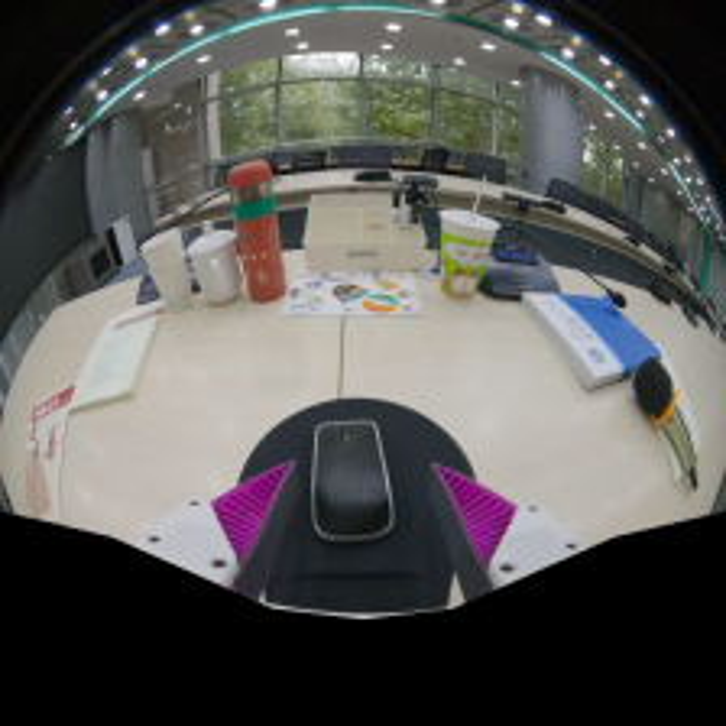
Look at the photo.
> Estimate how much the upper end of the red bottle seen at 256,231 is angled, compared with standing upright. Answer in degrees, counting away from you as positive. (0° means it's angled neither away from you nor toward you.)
3
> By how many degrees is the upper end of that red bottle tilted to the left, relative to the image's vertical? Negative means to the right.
9
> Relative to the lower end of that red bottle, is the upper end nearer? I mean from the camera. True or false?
true
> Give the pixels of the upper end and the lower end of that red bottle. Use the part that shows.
248,162 and 269,300
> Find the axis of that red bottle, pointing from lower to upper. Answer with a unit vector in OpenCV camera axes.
x=-0.01, y=-0.74, z=-0.67
